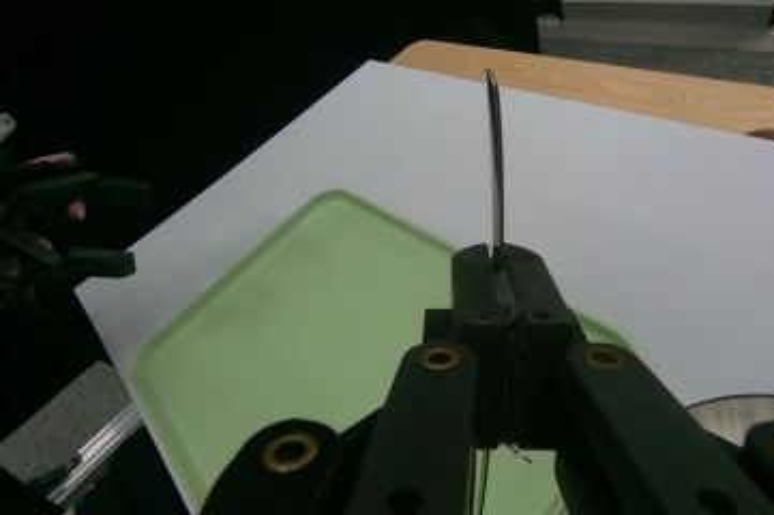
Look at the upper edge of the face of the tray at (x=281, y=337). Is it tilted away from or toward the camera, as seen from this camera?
Away

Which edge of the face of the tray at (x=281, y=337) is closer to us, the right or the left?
Right

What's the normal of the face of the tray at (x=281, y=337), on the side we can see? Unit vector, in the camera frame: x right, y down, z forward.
[-0.39, -0.60, -0.69]

